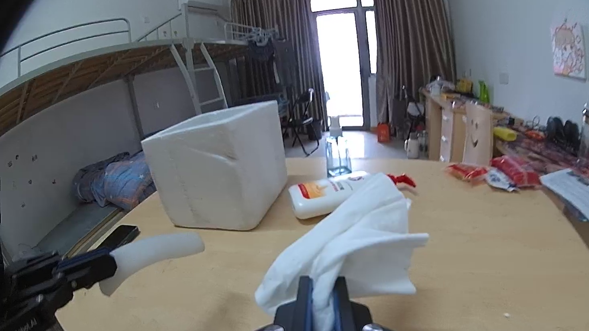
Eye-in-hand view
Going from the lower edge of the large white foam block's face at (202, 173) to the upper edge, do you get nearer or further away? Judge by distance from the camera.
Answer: Nearer
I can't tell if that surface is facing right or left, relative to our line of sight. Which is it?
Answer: Left
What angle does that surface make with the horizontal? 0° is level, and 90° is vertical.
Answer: 90°
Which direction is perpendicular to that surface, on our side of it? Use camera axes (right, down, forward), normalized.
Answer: (-0.26, 0.38, -0.89)
